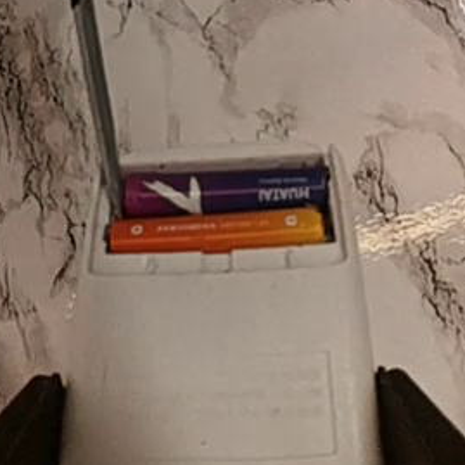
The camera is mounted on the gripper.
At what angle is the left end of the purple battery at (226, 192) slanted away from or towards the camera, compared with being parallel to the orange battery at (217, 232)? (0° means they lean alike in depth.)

0°.

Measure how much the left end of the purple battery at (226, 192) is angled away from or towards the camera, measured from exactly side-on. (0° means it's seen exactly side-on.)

4° away from the camera.

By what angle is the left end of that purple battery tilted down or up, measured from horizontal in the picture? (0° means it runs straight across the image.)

3° down.

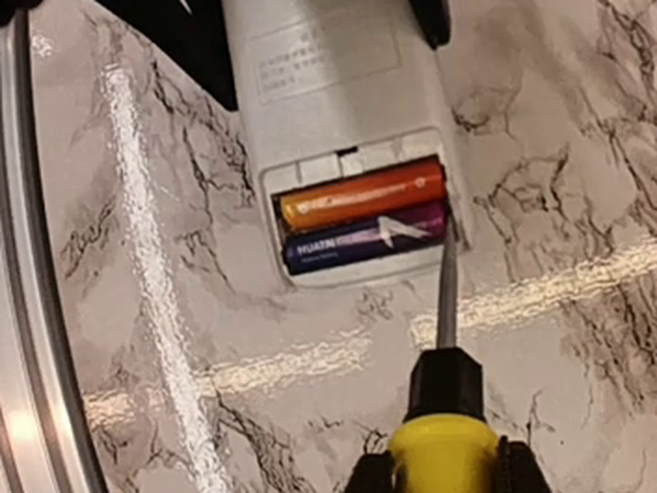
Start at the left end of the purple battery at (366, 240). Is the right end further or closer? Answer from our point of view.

Closer.

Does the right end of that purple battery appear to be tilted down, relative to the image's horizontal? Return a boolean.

False

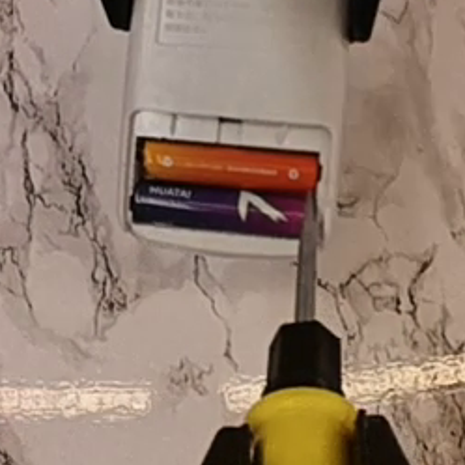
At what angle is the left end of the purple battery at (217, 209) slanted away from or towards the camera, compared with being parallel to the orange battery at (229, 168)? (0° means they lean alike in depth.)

0°.

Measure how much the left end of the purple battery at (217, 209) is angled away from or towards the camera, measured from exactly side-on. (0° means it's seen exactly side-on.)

6° away from the camera.

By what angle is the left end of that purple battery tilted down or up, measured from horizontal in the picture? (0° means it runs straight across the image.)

6° up.

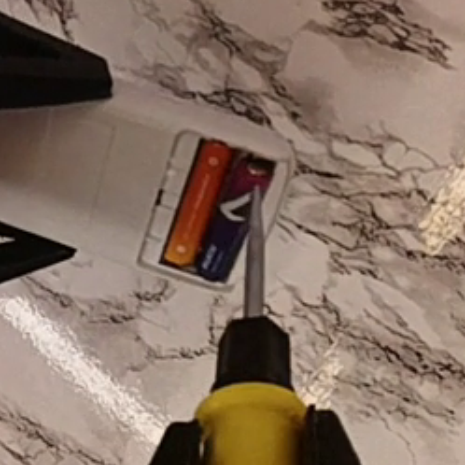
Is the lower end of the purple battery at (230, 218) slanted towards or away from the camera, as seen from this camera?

Away from the camera.

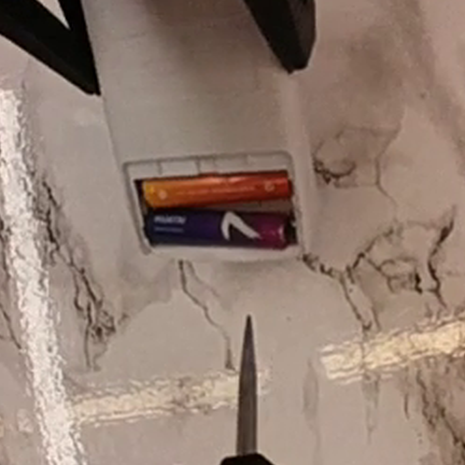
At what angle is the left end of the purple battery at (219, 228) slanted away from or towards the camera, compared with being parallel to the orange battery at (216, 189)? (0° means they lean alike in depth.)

3° away from the camera.

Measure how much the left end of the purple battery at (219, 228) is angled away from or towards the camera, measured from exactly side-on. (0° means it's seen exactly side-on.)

24° away from the camera.

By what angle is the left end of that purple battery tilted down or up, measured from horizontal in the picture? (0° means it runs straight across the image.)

3° up.

